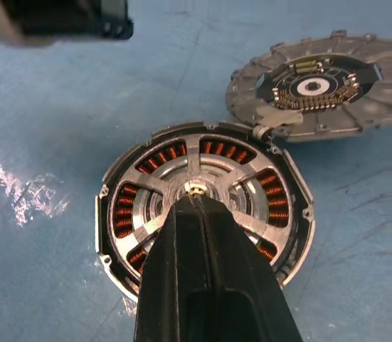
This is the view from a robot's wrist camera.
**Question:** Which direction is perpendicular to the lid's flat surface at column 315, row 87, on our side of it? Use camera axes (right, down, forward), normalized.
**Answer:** x=-0.05, y=-0.50, z=-0.87

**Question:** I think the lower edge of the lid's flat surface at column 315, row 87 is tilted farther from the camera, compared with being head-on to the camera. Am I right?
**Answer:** no

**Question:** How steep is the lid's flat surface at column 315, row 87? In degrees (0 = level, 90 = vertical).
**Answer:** 3°

